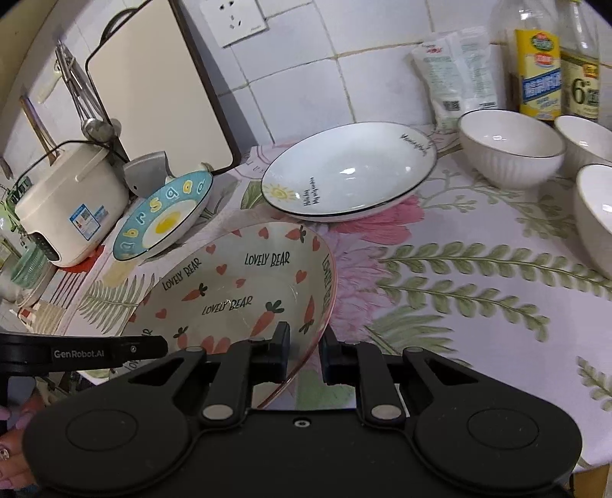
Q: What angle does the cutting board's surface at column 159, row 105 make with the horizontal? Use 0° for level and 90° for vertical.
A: 81 deg.
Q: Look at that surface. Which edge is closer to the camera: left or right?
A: The right edge.
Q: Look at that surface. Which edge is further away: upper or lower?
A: The lower edge.
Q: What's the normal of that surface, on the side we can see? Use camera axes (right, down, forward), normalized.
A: (-0.28, 0.63, -0.72)
